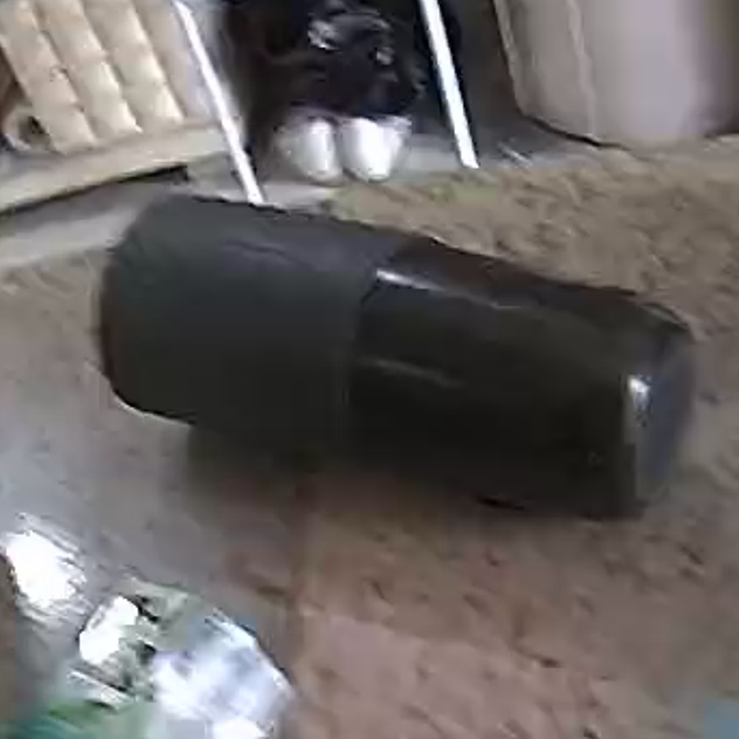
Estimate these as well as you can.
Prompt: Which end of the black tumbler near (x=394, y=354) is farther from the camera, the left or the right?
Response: left

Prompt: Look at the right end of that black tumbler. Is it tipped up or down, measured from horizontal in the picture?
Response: down

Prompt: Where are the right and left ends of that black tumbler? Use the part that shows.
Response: (x=685, y=434) and (x=100, y=288)

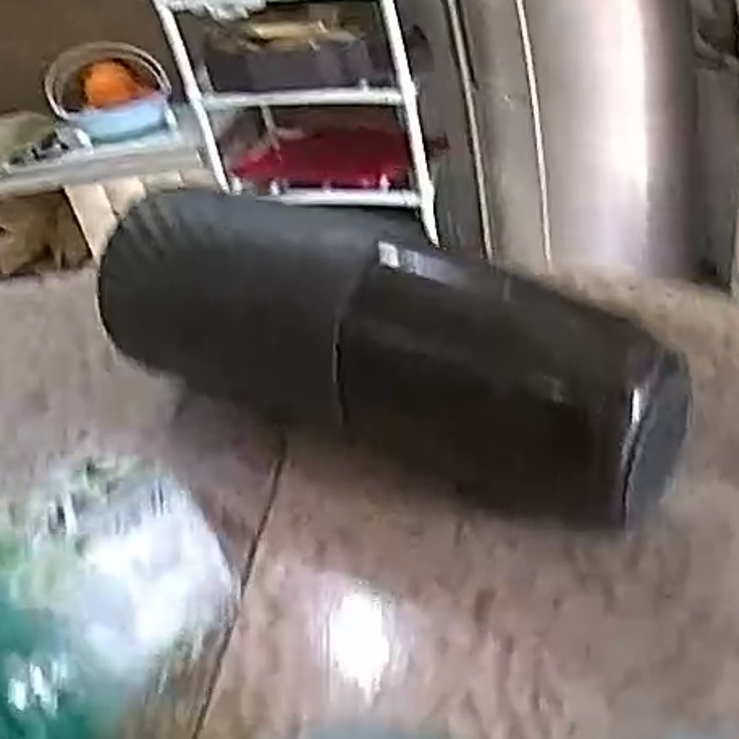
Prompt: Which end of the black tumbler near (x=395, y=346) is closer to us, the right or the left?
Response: right

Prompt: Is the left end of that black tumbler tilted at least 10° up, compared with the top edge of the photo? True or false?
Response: true

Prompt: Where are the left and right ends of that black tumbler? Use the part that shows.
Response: (x=100, y=263) and (x=673, y=473)

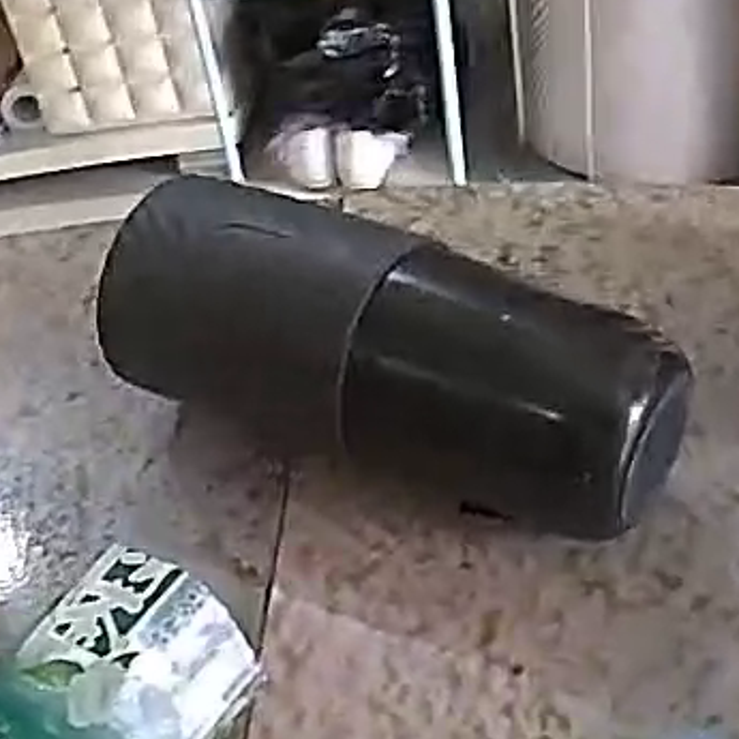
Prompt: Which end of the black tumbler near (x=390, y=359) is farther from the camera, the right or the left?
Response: left

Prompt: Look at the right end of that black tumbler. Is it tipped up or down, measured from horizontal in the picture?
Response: down

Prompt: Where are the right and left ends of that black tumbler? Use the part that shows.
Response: (x=668, y=473) and (x=106, y=263)

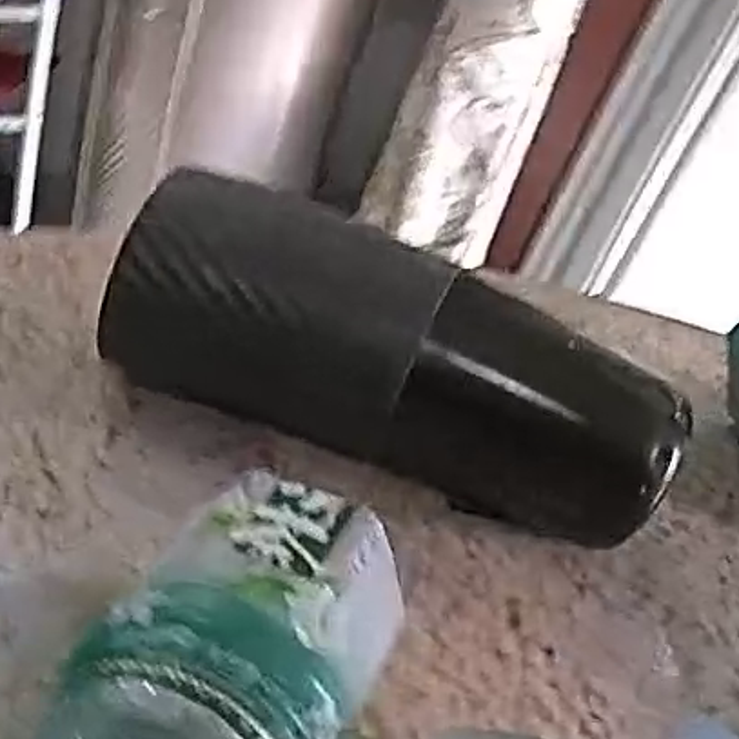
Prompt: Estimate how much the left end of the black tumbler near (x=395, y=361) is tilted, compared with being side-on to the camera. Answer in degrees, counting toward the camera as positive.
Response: 1

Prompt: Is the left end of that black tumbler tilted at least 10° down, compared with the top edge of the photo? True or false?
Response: false

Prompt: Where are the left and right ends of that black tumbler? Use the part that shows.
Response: (x=117, y=257) and (x=658, y=499)

